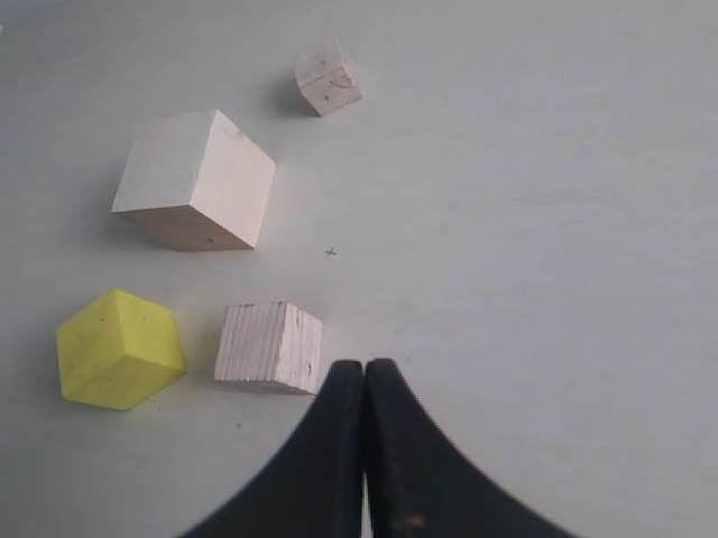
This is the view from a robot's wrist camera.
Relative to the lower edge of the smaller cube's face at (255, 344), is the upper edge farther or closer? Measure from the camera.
farther

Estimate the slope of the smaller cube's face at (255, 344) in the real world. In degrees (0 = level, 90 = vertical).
1 degree

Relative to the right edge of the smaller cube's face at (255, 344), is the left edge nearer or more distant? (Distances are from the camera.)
more distant

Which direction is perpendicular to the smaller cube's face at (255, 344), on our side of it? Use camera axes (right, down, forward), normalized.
(-0.43, -0.34, -0.84)

